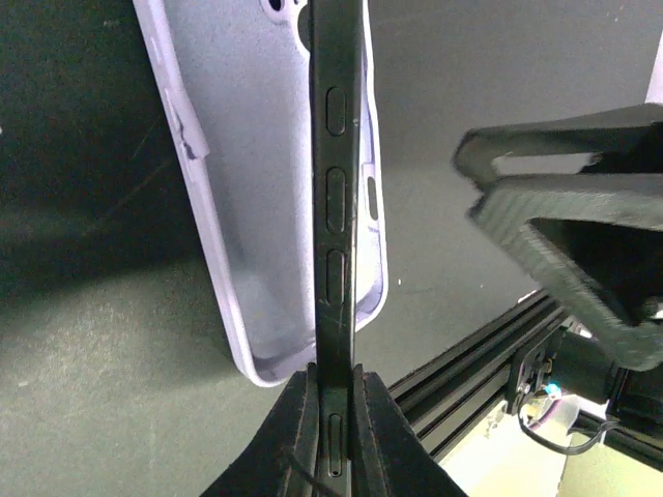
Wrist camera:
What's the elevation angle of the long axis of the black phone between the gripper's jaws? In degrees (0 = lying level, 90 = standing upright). 2°
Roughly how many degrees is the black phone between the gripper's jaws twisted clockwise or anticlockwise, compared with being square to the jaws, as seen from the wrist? 0°
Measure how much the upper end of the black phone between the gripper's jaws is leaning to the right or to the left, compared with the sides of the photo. 0°
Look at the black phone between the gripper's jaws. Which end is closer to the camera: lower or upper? the upper end
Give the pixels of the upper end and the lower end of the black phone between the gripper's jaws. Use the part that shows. x=335, y=0 and x=335, y=494
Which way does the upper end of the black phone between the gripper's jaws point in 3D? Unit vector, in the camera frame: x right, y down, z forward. [0.00, -0.94, -0.35]
